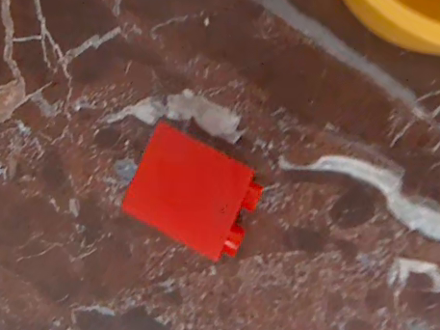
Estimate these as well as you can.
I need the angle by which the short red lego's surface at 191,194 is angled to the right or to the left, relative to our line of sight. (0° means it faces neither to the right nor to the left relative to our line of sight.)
left by 5°
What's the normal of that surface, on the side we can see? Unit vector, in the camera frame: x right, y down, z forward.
x=-0.05, y=-0.02, z=-1.00
